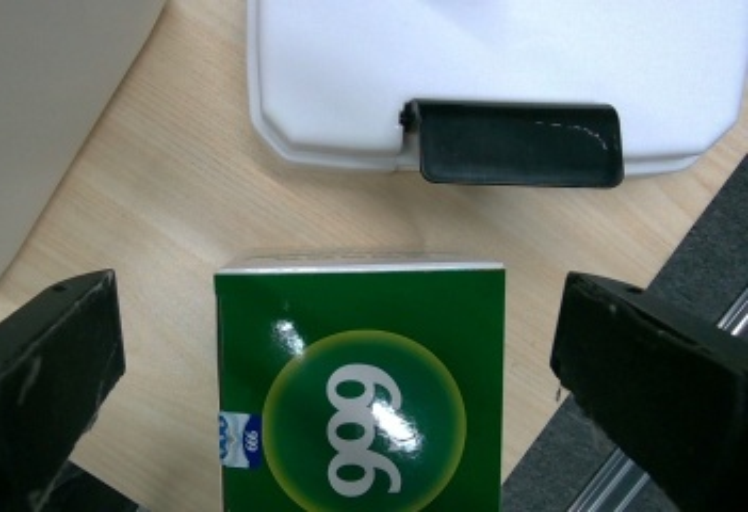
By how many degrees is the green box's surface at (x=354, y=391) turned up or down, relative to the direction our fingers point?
11° up
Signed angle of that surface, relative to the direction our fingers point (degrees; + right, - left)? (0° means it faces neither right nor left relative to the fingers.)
-1
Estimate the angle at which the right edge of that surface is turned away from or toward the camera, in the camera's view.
7° away
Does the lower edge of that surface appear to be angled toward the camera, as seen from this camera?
no
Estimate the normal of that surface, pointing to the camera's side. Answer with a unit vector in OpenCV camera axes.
(0.16, 0.11, -0.98)
